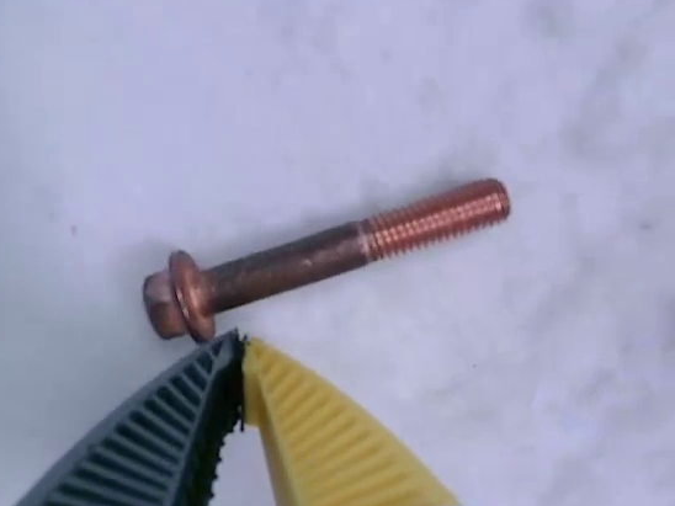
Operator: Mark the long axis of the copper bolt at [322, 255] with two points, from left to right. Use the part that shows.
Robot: [146, 312] and [507, 194]
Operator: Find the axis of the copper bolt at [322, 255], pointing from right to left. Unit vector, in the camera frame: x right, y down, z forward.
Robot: (-0.95, 0.31, 0.01)
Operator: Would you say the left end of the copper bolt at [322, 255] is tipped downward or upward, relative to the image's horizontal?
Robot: downward
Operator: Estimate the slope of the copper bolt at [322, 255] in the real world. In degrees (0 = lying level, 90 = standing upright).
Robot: 3°
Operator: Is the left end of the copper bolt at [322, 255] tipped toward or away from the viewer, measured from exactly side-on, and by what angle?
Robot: 3° away from the viewer
